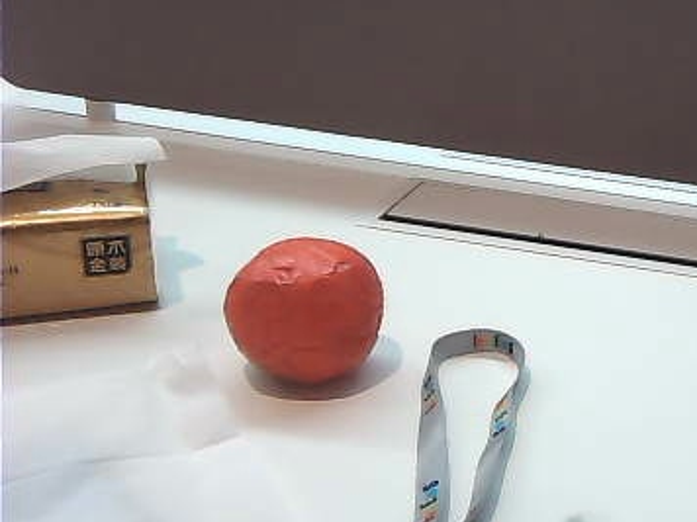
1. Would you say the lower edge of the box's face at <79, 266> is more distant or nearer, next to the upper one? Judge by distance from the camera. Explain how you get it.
Normal (right, down, forward): x=0.20, y=0.41, z=-0.89
Result: More distant
